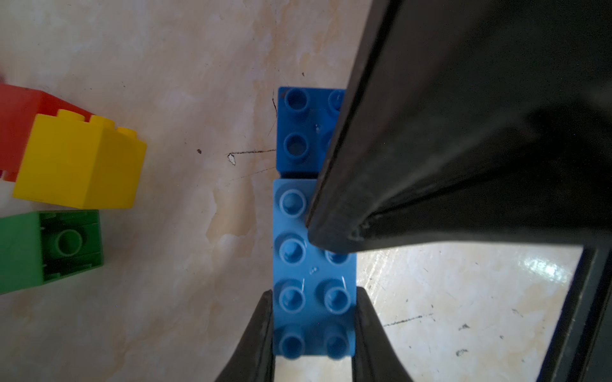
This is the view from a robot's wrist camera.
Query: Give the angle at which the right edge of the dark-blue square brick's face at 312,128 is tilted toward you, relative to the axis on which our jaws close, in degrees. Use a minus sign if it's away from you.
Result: 0
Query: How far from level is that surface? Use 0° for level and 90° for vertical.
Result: 5°
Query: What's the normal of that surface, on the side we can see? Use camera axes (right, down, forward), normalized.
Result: x=-0.02, y=-0.05, z=-1.00
